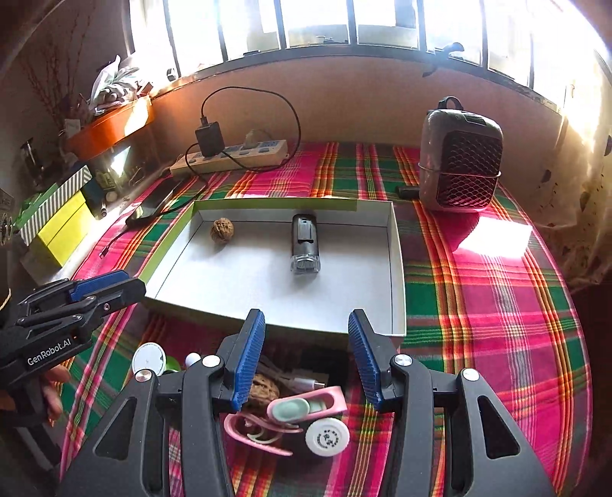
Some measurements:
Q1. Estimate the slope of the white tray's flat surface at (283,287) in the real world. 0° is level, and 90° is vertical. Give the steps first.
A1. Normal (right, down, forward): [-0.10, -0.69, -0.72]
Up: [-0.10, -0.71, -0.70]
Result: 2°

